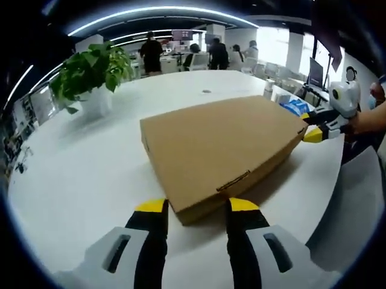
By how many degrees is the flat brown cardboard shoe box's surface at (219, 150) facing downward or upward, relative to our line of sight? 44° up
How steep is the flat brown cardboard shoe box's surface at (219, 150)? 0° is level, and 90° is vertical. 1°
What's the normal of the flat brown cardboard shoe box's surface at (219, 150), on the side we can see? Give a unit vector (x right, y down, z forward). (0.00, -0.72, -0.69)
